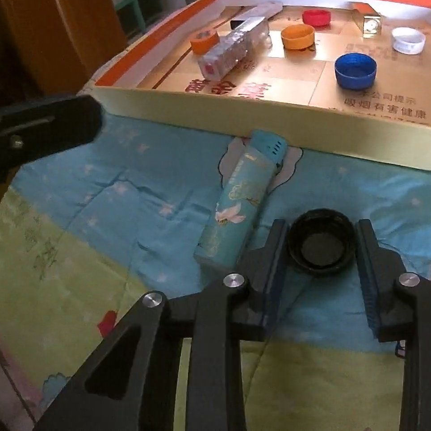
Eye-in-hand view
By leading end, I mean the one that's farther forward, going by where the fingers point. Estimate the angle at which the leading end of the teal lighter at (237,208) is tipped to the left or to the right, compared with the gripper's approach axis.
18 deg to the right
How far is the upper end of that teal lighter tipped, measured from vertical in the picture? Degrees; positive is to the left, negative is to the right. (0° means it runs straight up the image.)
-24
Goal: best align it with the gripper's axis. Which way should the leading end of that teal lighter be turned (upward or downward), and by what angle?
Turn it 37 deg downward
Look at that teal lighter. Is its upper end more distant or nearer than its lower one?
More distant
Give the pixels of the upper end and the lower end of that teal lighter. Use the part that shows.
(273,133) and (205,284)
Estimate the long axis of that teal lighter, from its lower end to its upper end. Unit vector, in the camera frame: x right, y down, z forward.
x=0.42, y=-0.86, z=0.29
